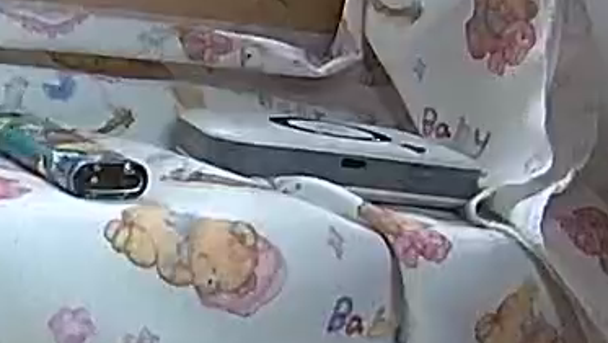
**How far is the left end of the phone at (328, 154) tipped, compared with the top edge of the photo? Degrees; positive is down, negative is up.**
-10

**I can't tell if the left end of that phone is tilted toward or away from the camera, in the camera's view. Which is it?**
Toward

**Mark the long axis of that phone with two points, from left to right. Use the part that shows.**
(171, 130) and (482, 183)

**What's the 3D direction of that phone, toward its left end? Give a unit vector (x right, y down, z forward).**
x=-0.96, y=-0.13, z=-0.26

